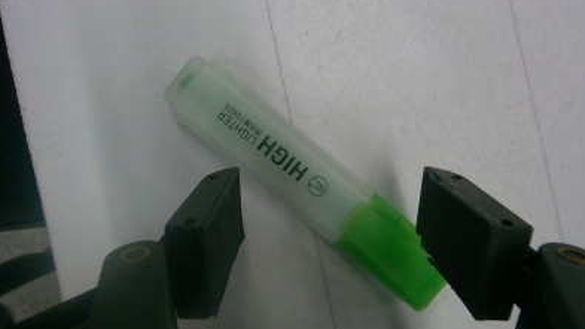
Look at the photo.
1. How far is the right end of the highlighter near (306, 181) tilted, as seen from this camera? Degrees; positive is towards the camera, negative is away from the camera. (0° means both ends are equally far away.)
5
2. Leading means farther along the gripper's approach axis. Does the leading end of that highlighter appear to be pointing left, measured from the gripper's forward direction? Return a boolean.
true
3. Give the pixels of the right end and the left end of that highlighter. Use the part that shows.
(437, 293) and (179, 72)
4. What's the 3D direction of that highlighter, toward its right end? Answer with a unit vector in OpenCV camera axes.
(0.75, 0.64, -0.13)
